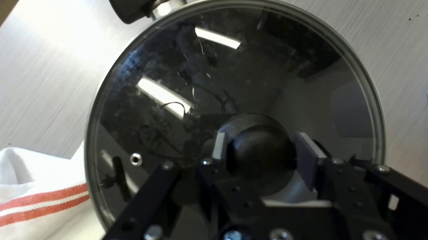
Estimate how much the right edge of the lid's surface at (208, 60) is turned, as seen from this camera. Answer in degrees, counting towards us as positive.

-4

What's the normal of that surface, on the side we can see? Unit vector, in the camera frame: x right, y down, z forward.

[0.10, 0.04, -0.99]

